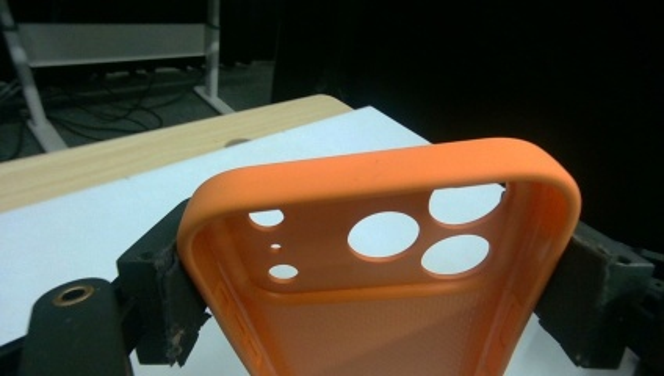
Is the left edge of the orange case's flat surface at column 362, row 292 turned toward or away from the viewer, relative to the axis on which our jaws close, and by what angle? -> Away by 1 degree
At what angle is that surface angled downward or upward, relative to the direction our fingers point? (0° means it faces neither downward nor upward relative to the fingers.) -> Down by 15 degrees
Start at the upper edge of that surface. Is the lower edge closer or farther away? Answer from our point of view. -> Farther away
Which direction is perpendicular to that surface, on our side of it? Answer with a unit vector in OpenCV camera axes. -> [-0.01, 0.54, -0.84]
